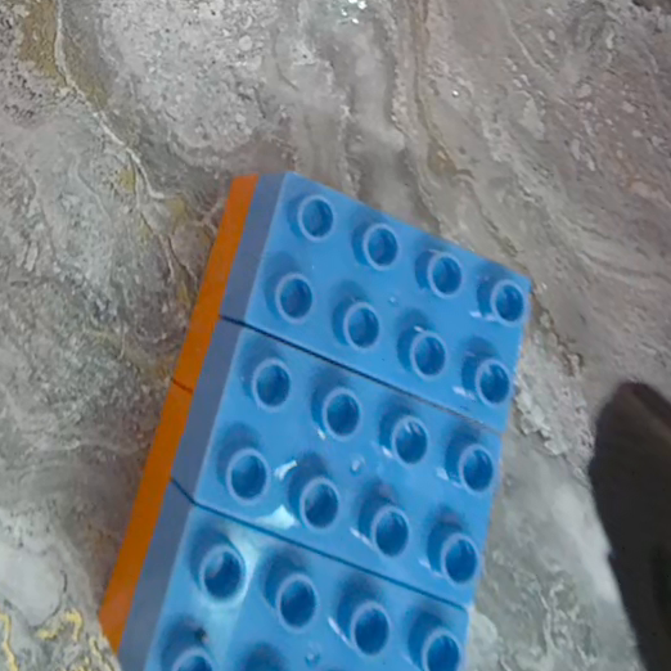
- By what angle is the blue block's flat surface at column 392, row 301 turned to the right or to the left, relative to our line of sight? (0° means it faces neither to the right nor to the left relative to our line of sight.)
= To the right by 28°
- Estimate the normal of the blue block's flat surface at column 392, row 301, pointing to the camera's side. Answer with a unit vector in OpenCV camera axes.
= (0.42, 0.08, -0.90)
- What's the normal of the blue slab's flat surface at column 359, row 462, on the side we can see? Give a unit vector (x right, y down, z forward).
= (0.41, 0.07, -0.91)
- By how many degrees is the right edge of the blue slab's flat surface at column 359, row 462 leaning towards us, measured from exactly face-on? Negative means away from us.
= -26
